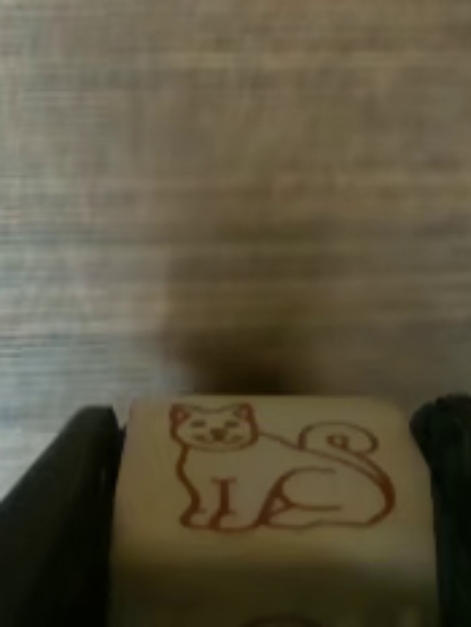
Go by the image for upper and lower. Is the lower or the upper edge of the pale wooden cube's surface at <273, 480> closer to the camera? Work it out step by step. Normal (right, down, forward): x=0.00, y=-0.87, z=-0.49
Result: Lower
